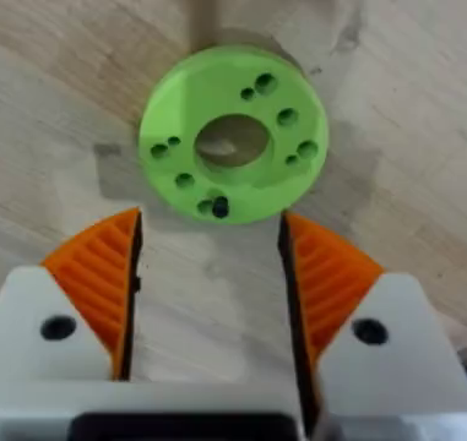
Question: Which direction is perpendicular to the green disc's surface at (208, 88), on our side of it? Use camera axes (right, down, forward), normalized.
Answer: (0.04, 0.64, -0.77)

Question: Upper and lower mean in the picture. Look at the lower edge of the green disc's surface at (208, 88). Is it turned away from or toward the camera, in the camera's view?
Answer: away from the camera

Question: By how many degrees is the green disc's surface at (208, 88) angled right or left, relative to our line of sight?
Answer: 0°

